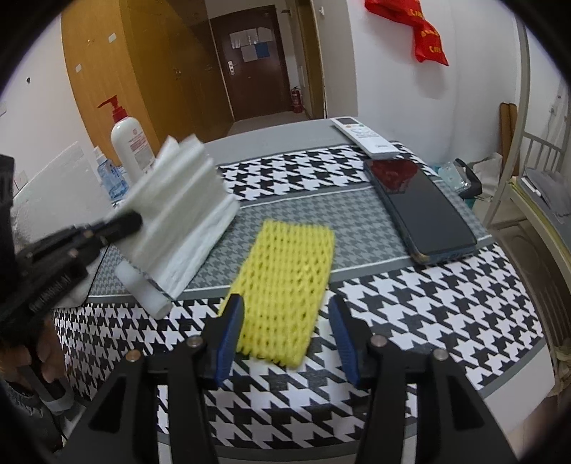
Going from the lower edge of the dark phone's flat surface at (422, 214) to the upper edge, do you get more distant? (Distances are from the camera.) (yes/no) yes
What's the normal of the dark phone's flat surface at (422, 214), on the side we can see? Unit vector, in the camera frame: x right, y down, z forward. (-0.16, -0.71, -0.69)
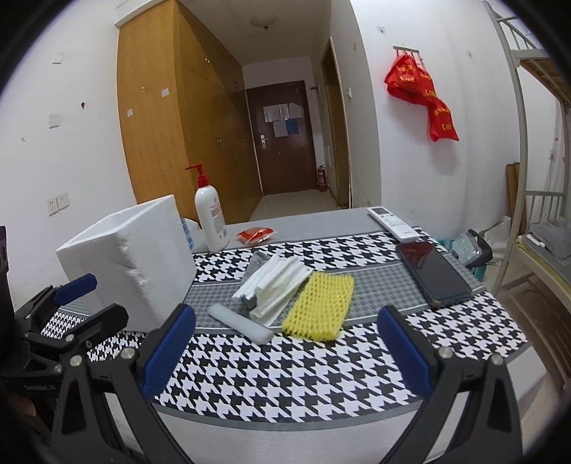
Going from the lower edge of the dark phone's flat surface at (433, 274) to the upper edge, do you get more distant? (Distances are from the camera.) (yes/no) yes
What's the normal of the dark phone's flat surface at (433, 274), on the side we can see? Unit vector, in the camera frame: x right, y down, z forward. (-0.15, -0.91, -0.39)
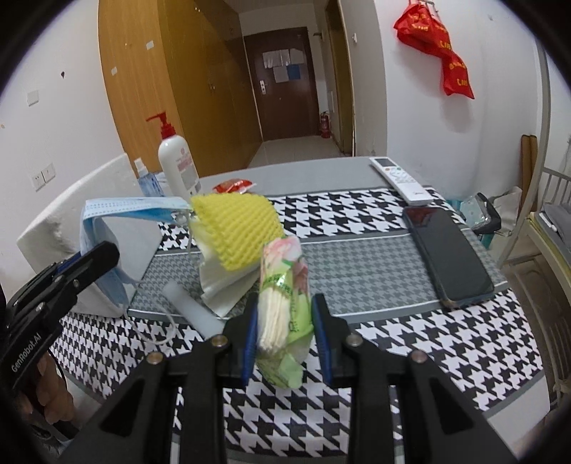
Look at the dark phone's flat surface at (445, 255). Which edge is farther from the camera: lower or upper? upper
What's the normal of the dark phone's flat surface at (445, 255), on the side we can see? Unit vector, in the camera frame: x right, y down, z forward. (-0.16, -0.79, -0.60)
